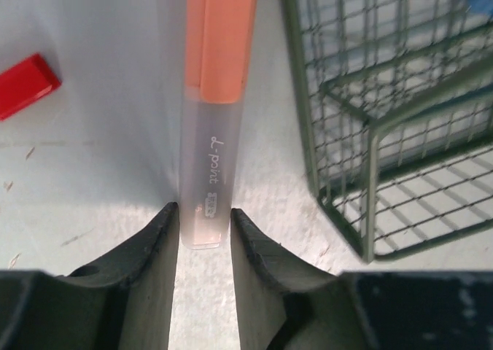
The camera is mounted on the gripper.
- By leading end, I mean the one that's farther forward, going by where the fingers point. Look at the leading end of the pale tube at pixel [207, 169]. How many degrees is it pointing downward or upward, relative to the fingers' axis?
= 75° up
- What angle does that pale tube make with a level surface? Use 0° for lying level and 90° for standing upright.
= 5°
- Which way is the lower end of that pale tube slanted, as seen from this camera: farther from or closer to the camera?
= farther
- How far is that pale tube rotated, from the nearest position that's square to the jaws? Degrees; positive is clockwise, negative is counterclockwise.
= 3
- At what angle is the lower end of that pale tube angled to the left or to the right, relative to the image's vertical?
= 4° left
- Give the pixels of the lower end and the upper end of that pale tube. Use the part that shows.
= [202, 249] and [212, 90]
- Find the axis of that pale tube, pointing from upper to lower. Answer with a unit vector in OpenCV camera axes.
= [-0.12, 0.82, 0.56]
